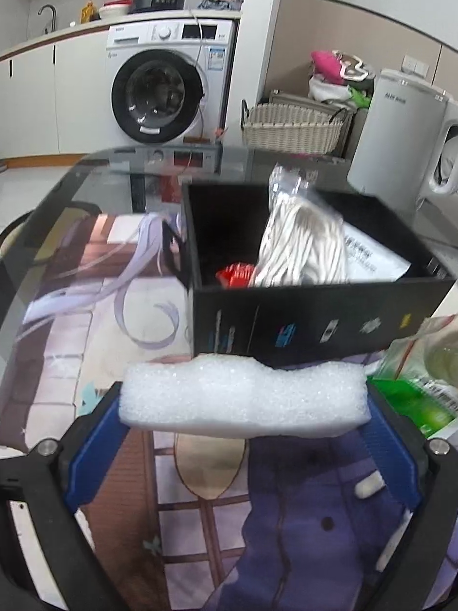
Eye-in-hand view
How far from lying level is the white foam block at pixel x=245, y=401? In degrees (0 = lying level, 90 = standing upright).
0°.
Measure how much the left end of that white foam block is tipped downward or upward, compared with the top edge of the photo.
3° up.
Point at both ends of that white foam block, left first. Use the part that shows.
x=121, y=389 and x=370, y=402
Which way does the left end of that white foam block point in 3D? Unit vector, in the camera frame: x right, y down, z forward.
x=-1.00, y=-0.09, z=-0.03
